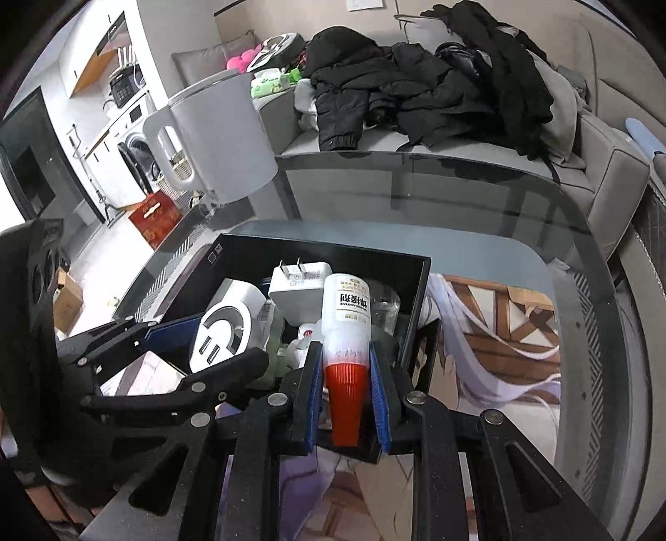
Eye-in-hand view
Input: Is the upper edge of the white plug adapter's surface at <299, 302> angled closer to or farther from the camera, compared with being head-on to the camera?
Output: closer
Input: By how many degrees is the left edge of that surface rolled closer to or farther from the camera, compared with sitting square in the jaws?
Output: farther by 7 degrees
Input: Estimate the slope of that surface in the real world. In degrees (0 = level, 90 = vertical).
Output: 69 degrees
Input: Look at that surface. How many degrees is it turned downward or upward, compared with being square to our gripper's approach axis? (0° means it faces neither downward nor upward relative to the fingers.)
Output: down by 17 degrees
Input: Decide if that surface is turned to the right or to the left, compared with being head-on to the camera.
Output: left
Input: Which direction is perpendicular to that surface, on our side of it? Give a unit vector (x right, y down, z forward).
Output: [-0.16, 0.46, -0.88]
